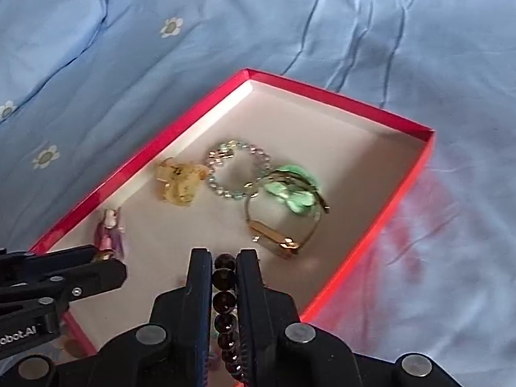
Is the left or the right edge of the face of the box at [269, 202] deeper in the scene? The left edge.
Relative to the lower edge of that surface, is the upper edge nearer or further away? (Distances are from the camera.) Further away.
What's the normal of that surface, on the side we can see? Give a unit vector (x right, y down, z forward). (-0.21, -0.63, -0.75)
